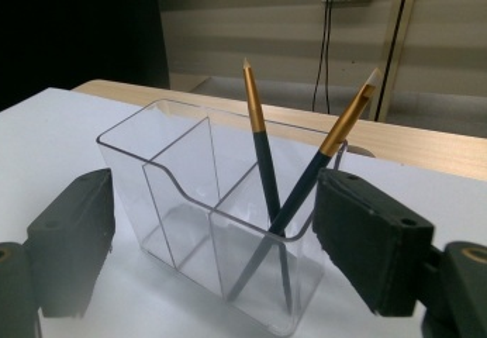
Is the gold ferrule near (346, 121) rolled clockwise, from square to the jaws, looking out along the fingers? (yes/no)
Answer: Yes.
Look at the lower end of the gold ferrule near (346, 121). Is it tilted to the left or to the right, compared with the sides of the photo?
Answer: Left.
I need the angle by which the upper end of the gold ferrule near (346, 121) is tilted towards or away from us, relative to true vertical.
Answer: 31 deg away.
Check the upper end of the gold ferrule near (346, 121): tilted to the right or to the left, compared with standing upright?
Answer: Right.
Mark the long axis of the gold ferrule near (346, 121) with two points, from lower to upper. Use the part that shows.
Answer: (324, 153) and (371, 85)
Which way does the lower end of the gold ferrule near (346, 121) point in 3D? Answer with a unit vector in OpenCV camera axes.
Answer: (-0.50, 0.83, 0.25)
